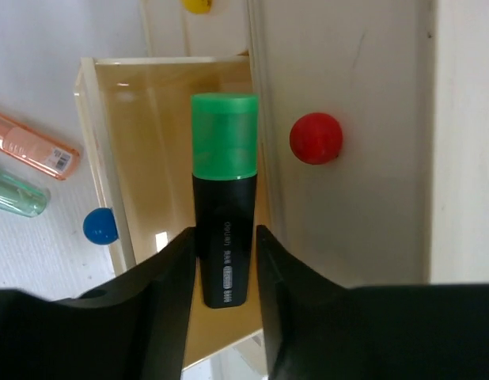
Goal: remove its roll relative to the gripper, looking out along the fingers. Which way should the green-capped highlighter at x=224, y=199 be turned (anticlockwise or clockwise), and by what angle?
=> turn it anticlockwise by 2°
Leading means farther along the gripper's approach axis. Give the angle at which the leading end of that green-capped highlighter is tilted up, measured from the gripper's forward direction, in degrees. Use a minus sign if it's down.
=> 64
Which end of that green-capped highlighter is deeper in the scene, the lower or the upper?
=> lower
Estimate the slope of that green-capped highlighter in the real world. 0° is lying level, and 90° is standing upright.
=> 13°
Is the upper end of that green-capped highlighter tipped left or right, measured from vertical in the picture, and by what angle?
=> 0°
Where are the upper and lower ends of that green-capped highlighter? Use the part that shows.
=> x=224, y=93 and x=224, y=307
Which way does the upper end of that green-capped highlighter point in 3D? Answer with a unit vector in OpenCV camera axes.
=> (0.03, -0.91, -0.40)
